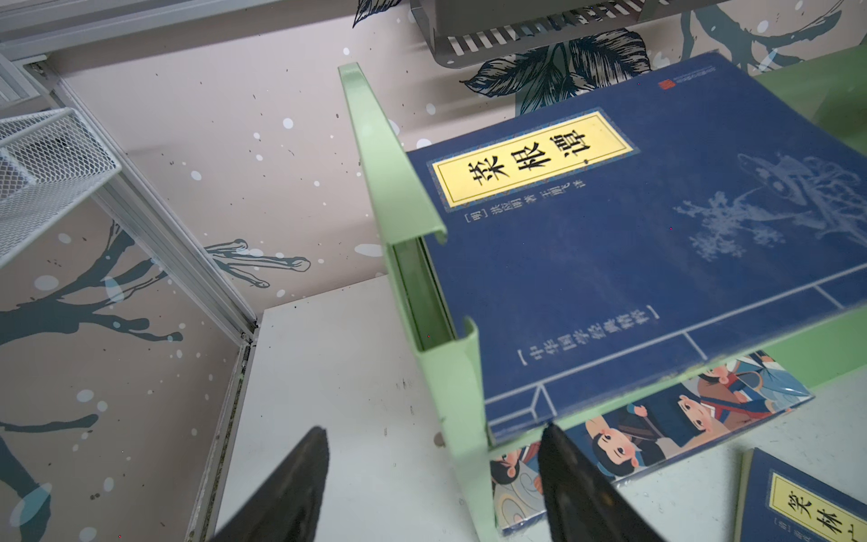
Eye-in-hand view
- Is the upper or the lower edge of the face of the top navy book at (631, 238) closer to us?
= lower
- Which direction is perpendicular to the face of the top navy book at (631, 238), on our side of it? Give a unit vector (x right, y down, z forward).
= (-0.10, -0.54, -0.83)
